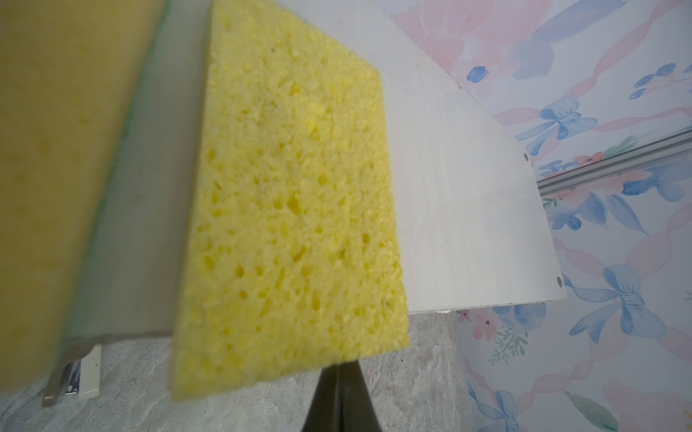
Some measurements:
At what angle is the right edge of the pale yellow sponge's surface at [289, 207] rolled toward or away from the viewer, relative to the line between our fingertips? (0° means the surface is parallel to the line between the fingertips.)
away by 36°
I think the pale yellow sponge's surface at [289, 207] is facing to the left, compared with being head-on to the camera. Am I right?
no
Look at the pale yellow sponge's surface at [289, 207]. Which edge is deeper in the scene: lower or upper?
upper
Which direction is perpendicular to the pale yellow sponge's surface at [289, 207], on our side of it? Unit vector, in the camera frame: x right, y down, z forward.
[0.61, -0.28, -0.74]
